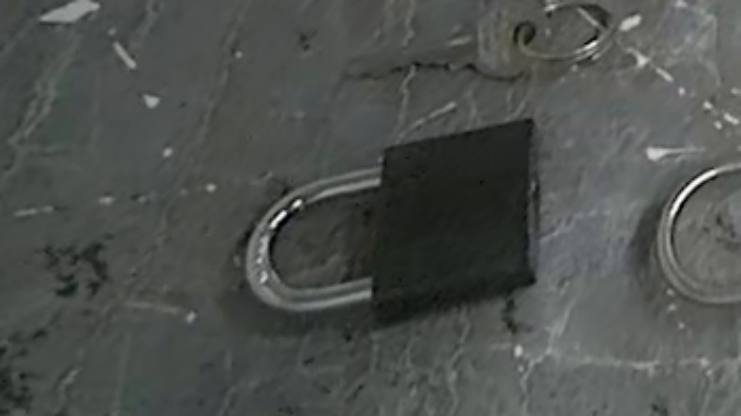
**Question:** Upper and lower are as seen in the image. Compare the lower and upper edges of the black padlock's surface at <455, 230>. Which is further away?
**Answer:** Upper.

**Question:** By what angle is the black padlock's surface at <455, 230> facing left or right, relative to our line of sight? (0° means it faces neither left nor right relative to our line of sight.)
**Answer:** 11 degrees left.

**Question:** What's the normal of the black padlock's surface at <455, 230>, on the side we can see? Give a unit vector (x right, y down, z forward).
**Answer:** (-0.20, -0.44, -0.88)

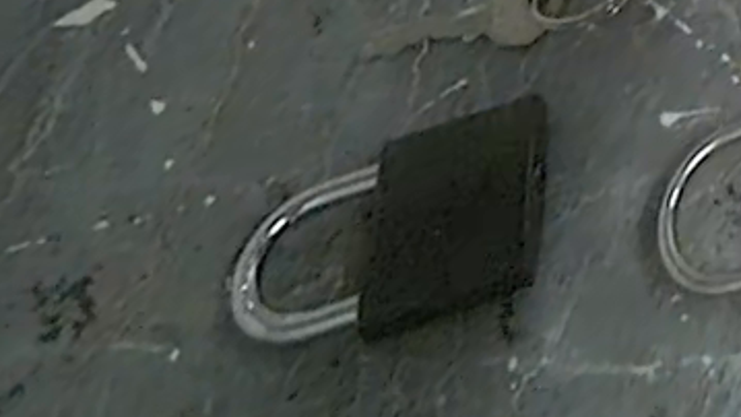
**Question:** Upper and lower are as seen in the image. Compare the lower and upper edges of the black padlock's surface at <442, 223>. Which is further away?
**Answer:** Upper.

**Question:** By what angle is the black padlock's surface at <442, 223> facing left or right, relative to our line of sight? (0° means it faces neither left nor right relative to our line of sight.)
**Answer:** 18 degrees left.

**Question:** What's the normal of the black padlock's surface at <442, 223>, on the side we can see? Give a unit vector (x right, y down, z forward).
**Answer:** (-0.32, -0.35, -0.88)

